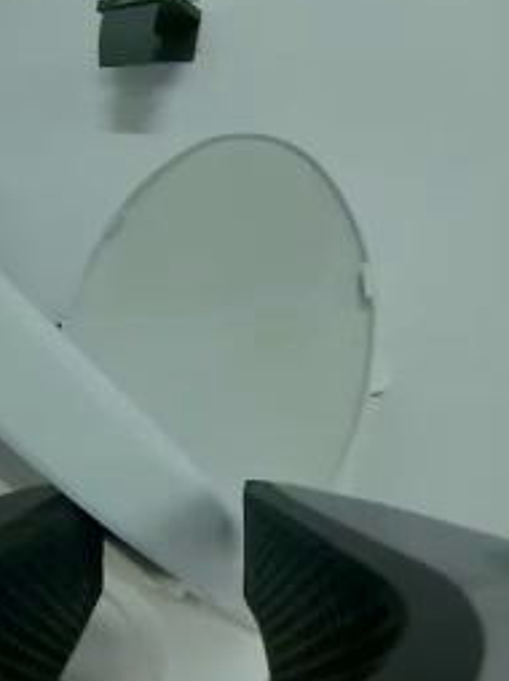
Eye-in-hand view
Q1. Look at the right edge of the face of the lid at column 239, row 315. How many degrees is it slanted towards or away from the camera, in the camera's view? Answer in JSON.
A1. {"direction": "towards", "degrees": 21}

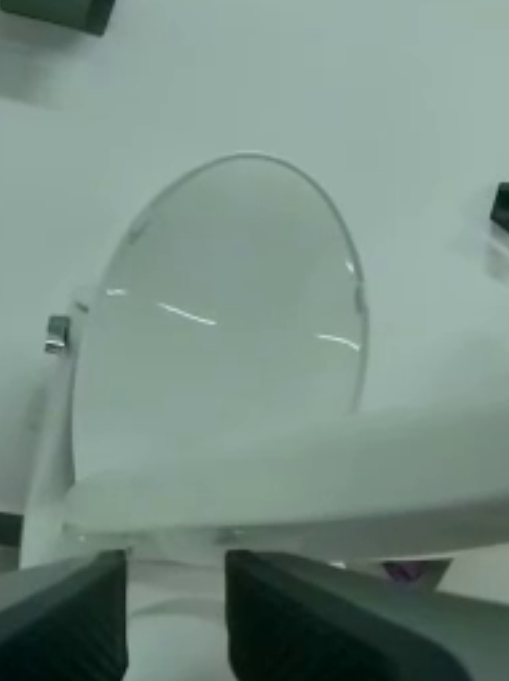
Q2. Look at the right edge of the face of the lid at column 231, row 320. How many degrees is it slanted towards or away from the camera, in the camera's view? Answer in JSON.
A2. {"direction": "away", "degrees": 23}

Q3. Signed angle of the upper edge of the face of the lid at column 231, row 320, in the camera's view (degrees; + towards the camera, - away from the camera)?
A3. 1

